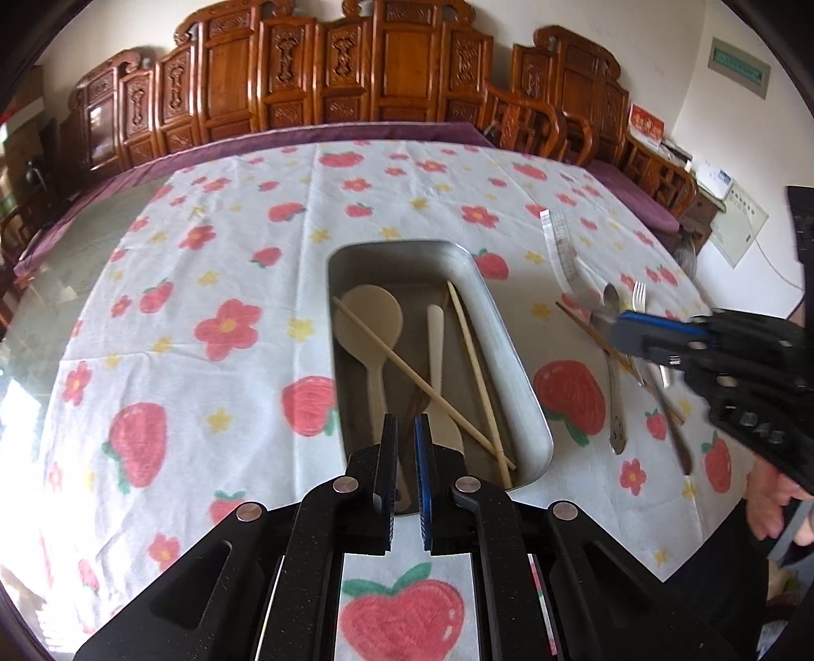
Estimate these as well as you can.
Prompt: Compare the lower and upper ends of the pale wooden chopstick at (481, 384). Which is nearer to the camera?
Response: Lower.

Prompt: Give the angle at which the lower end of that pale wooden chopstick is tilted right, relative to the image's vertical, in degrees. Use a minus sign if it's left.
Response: 16

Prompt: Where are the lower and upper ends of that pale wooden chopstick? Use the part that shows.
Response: (508, 489) and (449, 280)

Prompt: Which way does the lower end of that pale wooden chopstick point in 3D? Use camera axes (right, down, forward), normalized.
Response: [0.15, 0.81, -0.56]

